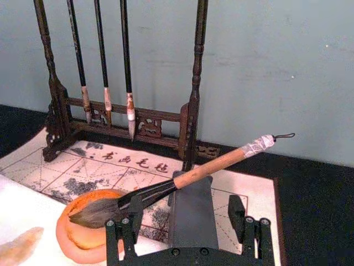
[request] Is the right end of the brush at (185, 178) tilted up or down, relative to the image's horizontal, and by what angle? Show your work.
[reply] Ends: right (293, 131); left (72, 227)
Result: 23 degrees up
